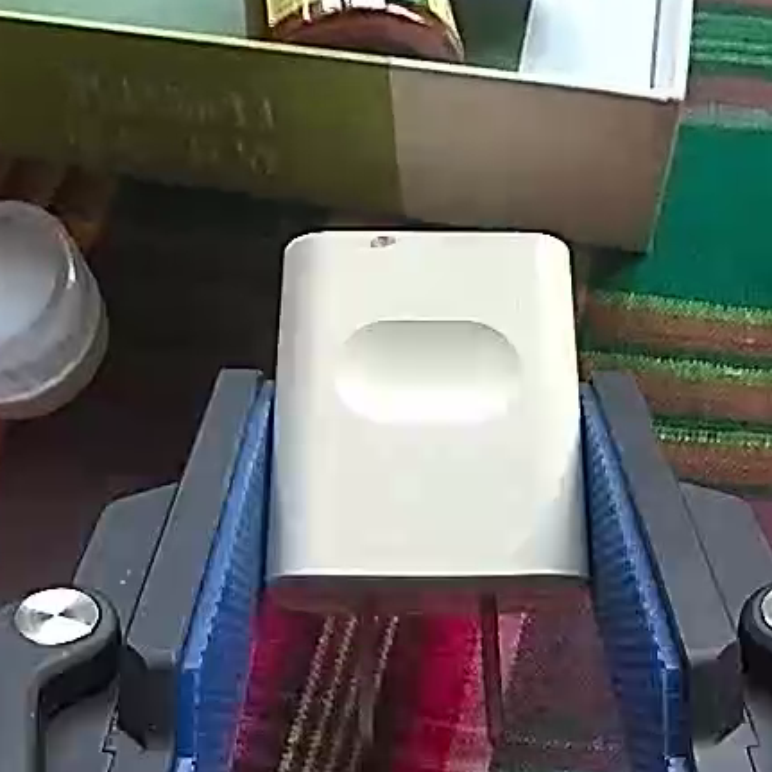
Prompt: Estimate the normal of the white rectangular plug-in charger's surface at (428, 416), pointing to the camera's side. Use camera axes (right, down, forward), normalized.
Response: [-0.04, -0.33, -0.94]

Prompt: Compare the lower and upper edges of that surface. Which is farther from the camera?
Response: upper

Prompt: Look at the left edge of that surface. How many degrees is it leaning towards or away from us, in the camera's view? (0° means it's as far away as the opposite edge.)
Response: 0 deg

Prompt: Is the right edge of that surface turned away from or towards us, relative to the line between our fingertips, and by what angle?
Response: towards by 1 deg

